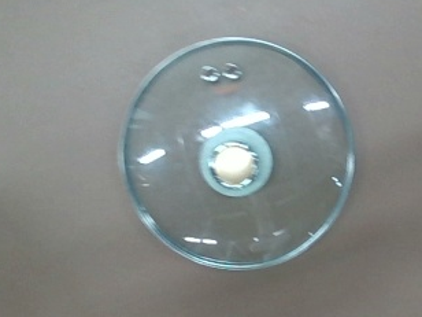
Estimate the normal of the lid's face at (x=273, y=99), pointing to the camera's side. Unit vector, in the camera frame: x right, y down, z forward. [-0.09, 0.13, -0.99]
